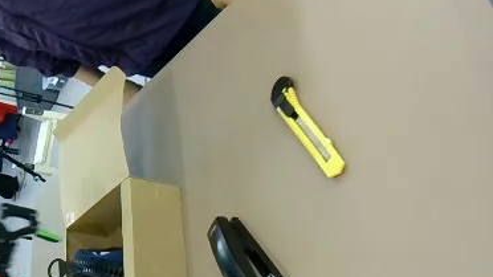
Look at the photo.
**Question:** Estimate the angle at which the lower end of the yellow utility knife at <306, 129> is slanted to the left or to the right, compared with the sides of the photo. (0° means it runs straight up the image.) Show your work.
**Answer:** Ends: lower <339, 174>; upper <271, 84>
Result: to the right by 37 degrees

